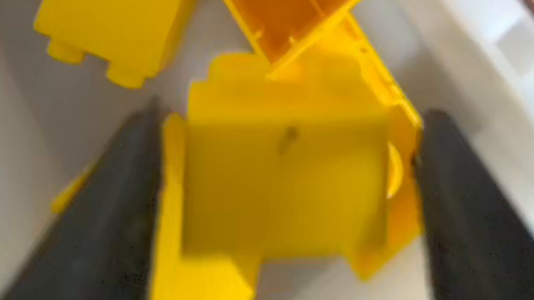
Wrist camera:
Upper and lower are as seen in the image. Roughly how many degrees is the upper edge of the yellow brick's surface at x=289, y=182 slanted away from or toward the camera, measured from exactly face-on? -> Toward by 28°
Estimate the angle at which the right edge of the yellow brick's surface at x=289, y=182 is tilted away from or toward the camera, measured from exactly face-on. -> Away by 4°
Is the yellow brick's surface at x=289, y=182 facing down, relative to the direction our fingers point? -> No
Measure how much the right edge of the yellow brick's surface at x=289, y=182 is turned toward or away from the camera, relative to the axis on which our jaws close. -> Away by 3°
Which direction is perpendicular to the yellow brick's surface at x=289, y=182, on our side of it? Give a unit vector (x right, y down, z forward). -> (0.02, 0.44, -0.90)
